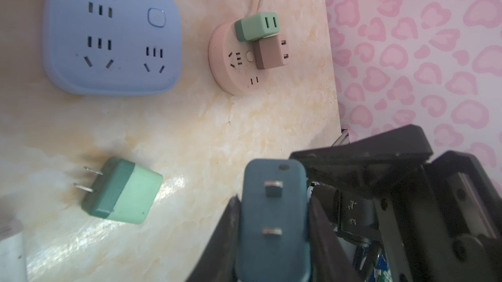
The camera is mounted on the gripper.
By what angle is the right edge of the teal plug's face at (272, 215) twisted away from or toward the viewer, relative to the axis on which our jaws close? toward by 1°
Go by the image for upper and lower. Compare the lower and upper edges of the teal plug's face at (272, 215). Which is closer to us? lower
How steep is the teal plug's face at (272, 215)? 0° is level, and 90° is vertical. 60°
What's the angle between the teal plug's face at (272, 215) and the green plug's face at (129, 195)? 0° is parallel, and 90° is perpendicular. 63°
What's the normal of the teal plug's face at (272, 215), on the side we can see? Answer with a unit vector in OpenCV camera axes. (-0.10, -0.42, -0.90)
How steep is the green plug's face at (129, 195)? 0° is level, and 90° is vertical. 3°
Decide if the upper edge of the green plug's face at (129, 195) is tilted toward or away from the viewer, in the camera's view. toward
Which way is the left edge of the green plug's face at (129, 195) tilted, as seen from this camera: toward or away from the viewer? toward
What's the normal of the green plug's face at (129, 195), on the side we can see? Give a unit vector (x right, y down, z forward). (0.77, 0.09, -0.63)
